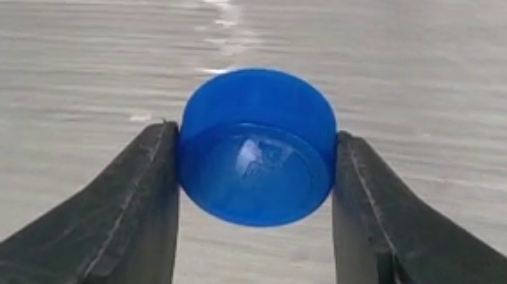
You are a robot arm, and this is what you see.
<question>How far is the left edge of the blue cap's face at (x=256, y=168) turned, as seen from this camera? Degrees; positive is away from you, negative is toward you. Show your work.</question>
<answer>Normal (right, down, forward): [-0.09, 0.56, -0.82]
Result: 6</answer>
